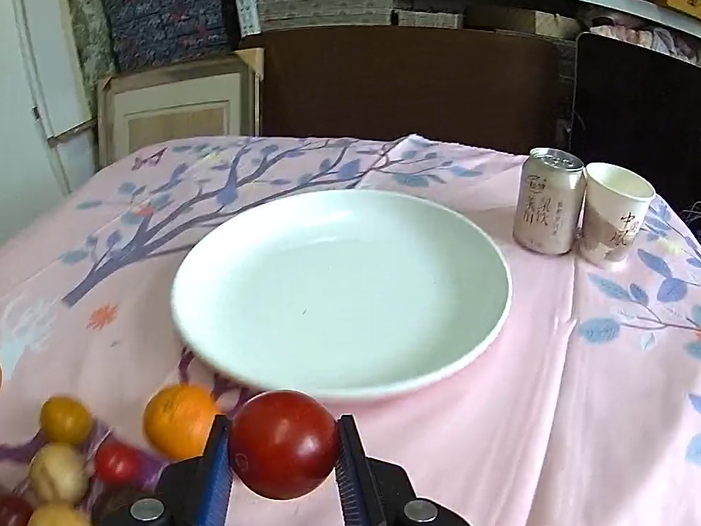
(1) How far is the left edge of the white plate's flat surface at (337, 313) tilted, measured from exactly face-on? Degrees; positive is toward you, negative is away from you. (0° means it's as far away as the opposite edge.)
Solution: -4
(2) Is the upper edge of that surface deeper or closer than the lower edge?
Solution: Deeper.
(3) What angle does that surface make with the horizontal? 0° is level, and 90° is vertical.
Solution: 1 degree.
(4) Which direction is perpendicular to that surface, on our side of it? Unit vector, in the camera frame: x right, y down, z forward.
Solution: x=-0.03, y=-0.82, z=-0.57
